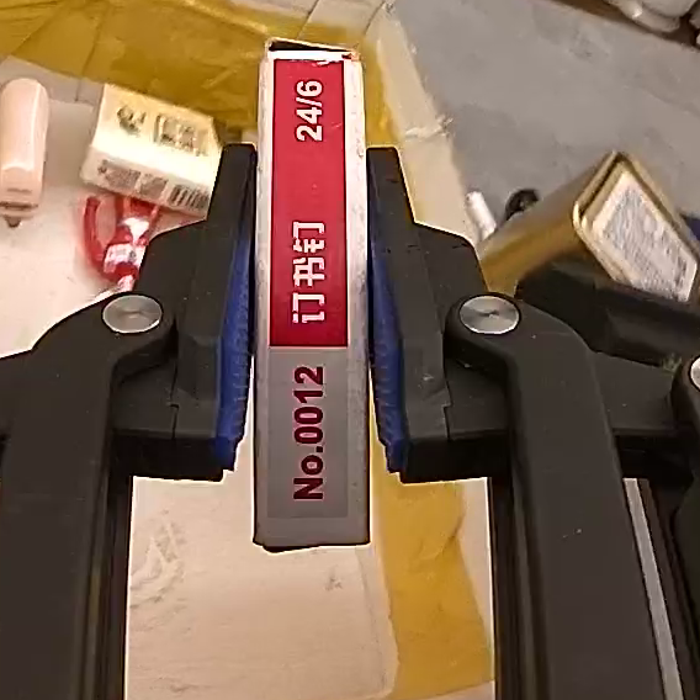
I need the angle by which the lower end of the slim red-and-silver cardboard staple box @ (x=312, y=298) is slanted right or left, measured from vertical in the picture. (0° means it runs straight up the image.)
0 degrees
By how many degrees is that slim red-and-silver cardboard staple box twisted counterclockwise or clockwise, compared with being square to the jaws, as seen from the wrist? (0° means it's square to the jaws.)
0 degrees
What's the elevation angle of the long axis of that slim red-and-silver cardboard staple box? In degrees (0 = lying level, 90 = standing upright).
29 degrees
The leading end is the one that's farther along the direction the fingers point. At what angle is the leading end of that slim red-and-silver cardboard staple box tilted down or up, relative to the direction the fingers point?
up by 49 degrees
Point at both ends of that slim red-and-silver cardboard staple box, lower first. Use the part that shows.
(x=311, y=549) and (x=313, y=42)
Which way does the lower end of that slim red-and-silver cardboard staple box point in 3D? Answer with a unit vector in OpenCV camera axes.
(0.01, 1.00, 0.06)
